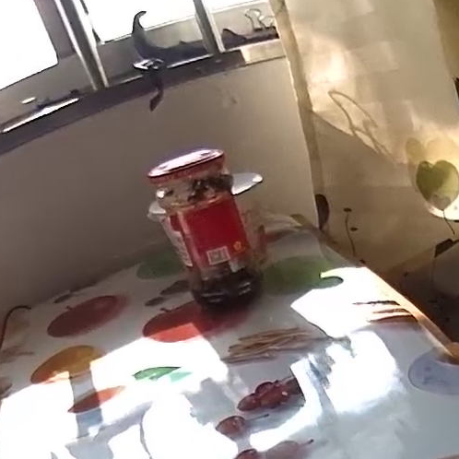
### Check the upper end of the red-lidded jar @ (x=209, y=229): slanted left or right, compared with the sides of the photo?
left

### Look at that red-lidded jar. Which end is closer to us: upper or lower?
upper

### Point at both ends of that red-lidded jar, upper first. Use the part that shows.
(x=189, y=152) and (x=228, y=306)

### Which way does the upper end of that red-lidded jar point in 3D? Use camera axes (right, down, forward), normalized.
(-0.21, -0.94, -0.26)

